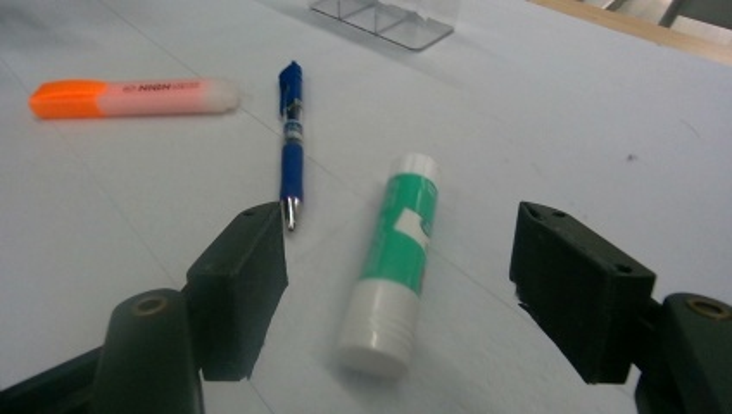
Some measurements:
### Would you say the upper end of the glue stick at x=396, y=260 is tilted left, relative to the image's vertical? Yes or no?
no

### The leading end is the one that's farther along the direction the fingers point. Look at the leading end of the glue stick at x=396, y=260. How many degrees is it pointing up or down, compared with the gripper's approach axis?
up by 32 degrees

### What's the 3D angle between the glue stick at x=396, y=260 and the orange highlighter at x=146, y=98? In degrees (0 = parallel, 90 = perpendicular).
72 degrees

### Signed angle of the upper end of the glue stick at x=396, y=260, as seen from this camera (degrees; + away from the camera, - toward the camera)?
36

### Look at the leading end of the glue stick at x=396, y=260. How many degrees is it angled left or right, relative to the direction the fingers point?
right by 17 degrees

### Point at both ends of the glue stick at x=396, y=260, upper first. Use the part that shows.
x=421, y=154 and x=369, y=373

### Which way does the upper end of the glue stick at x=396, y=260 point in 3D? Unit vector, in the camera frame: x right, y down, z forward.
(0.25, -0.73, 0.63)

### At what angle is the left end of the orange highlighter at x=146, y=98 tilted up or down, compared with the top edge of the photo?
down by 1 degree

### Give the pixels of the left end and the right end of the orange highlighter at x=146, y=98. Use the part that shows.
x=28, y=99 and x=239, y=96

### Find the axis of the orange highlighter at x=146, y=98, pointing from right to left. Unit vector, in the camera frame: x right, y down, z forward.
(-1.00, 0.03, -0.06)

